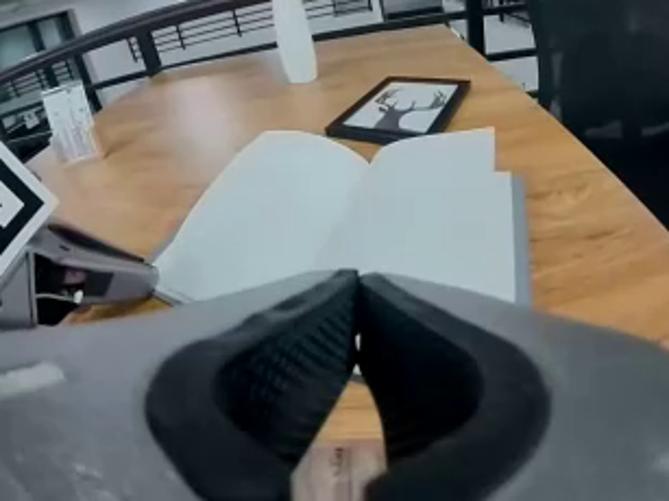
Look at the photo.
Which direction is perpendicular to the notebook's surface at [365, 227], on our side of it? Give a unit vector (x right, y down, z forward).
[-0.21, -0.65, -0.73]

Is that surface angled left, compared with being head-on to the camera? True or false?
true

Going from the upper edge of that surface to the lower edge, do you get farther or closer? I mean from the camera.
closer

